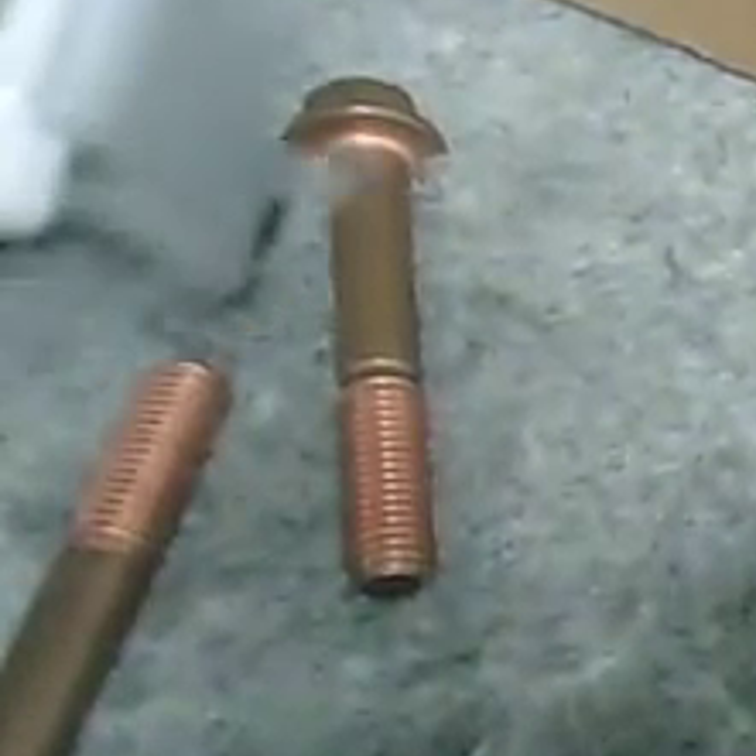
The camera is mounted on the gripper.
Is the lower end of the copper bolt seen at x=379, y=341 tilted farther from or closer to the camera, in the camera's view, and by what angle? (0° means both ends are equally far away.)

34° closer to the camera

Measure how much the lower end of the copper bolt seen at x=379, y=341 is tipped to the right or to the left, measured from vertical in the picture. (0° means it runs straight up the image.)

2° to the right

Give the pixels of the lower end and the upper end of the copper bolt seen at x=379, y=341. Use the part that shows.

x=386, y=594 and x=371, y=80

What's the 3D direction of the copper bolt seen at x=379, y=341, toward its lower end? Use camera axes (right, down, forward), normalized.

[0.01, 0.85, -0.53]

